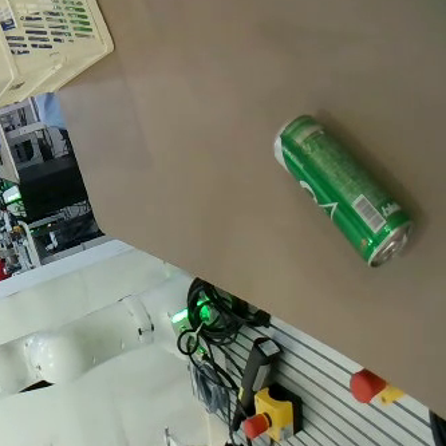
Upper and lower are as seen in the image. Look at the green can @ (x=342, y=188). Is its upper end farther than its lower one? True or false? True.
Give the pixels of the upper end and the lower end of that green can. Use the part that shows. (x=284, y=126) and (x=396, y=254)
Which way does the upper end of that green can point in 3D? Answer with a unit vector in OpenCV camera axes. x=-0.54, y=-0.70, z=0.47
